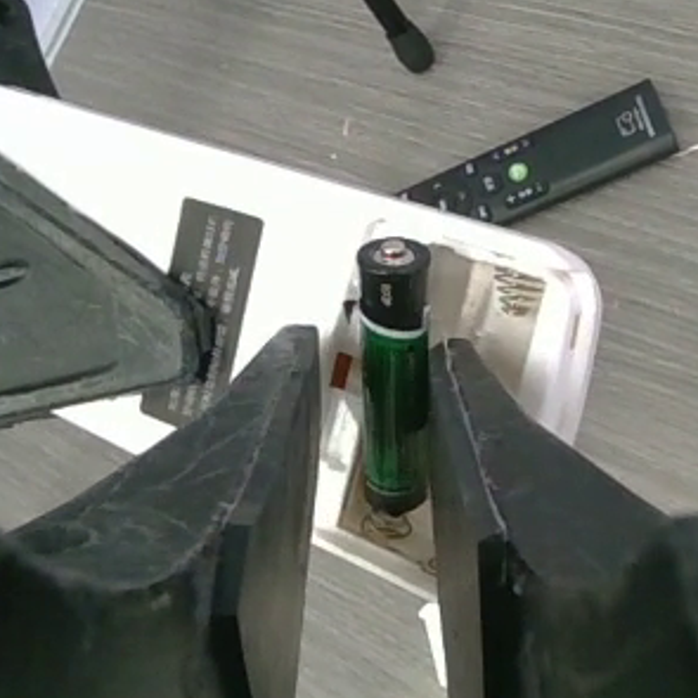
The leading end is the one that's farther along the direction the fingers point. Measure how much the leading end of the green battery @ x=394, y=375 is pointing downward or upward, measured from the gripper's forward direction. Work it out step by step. Ends: upper x=395, y=237; lower x=393, y=517
Axis, lower to upper (right, down, forward): (-0.01, -0.91, -0.42)
Fingers: (0.03, -0.83, 0.55)
Result: up by 58 degrees
